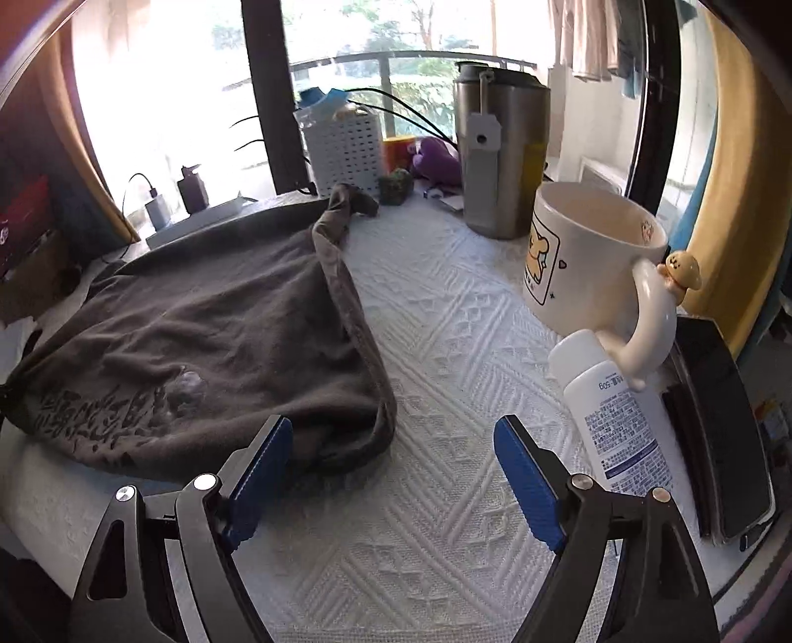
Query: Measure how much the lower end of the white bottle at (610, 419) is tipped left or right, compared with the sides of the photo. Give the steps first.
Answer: Ends: lower (638, 507); upper (570, 334)
Result: Right by 21°
